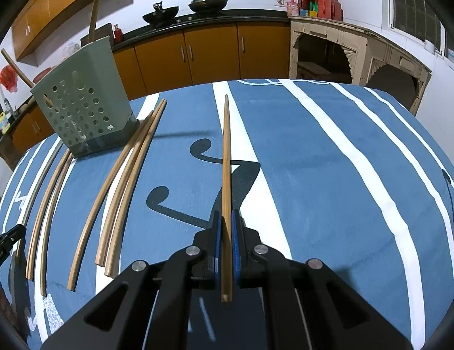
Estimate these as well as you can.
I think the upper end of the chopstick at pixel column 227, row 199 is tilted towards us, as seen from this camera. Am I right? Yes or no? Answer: no
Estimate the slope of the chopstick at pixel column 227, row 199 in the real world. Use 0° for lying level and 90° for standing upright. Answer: 2 degrees
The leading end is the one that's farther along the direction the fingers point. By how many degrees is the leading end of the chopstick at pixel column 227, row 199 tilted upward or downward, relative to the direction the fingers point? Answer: upward by 33 degrees
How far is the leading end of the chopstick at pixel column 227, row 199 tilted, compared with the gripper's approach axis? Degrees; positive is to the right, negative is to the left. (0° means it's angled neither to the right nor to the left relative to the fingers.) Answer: 0
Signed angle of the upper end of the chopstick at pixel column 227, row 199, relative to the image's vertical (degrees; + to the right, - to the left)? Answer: 0
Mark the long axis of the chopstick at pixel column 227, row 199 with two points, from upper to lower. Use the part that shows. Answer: column 226, row 94 and column 227, row 302
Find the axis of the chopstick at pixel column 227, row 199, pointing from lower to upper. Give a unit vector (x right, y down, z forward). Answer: [0.00, -0.75, 0.67]
